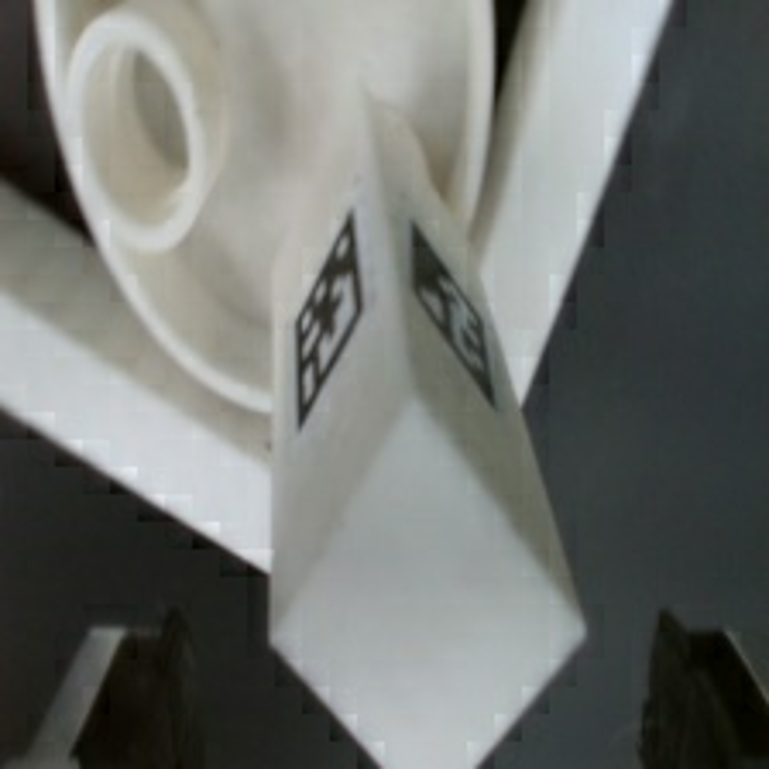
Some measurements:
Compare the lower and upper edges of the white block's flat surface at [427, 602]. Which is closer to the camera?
upper
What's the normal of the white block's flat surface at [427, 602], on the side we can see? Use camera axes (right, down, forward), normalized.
[-0.06, 0.46, -0.89]
